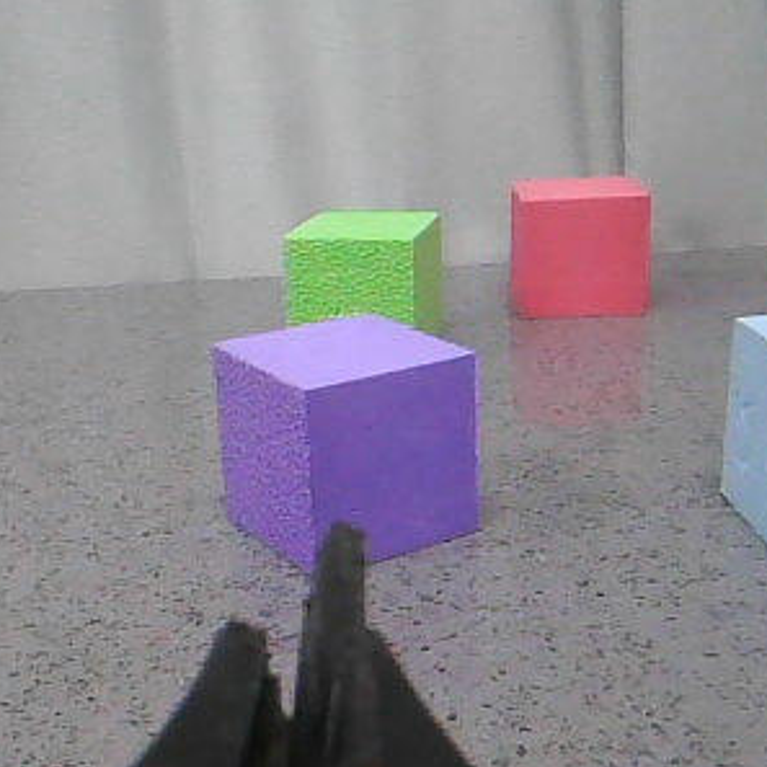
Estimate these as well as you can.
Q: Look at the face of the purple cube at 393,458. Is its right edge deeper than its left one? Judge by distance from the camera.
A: Yes.
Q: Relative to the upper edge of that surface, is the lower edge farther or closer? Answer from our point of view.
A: Farther.
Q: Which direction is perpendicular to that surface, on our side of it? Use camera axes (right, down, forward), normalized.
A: [0.54, 0.24, -0.81]
